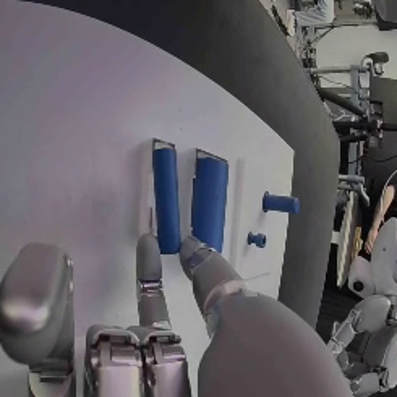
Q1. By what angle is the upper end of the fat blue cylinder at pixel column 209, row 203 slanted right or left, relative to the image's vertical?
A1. 2 degrees right

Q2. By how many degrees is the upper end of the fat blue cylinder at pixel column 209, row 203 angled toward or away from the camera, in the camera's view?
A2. 2 degrees toward

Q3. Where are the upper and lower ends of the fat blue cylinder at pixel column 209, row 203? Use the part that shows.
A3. column 211, row 156 and column 207, row 249

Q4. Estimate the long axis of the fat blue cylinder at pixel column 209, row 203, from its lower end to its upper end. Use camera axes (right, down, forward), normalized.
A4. [0.04, -1.00, -0.02]

